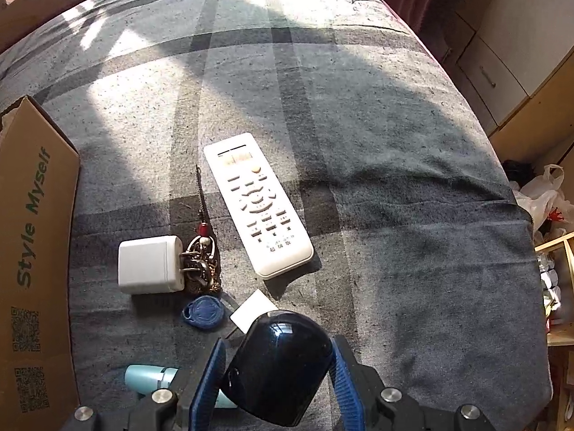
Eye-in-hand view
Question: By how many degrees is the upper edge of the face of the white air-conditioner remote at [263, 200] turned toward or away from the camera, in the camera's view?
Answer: 31 degrees away

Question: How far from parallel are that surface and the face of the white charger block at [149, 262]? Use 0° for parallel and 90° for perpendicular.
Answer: 7 degrees

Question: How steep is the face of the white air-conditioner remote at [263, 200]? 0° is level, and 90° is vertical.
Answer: 3 degrees

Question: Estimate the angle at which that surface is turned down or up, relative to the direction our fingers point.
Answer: 31 degrees up

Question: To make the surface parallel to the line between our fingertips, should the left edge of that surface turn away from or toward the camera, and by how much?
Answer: 0 degrees

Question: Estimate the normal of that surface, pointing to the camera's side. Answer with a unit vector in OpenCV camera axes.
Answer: [0.04, -0.47, -0.88]

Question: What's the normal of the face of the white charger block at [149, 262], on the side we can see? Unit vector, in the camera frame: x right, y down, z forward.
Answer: [0.07, -0.36, -0.93]

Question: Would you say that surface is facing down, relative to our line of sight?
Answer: no

